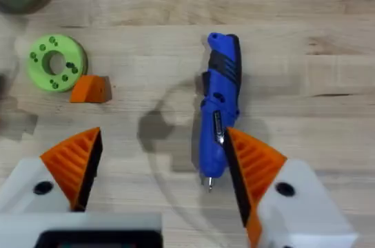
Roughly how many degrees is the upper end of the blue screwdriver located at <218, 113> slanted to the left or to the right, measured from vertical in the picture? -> to the right by 9°
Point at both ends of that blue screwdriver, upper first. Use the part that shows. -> <230, 33> and <206, 190>
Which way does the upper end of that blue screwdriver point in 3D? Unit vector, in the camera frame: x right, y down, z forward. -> x=0.15, y=-0.99, z=-0.02
